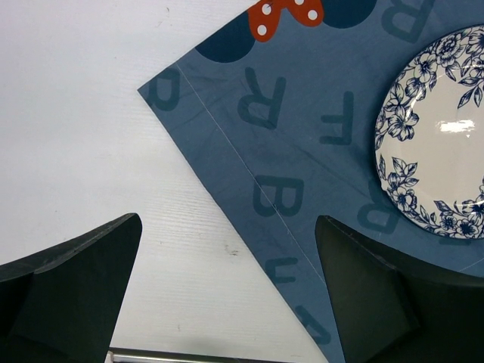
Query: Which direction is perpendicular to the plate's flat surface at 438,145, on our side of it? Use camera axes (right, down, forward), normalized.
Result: (0.02, 0.15, -0.99)
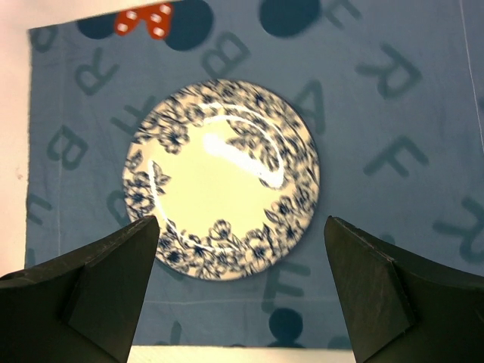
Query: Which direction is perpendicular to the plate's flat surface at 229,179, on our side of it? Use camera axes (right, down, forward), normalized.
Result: (-0.20, -0.11, -0.97)
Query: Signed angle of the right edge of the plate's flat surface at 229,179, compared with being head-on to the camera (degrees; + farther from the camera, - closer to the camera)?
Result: -14
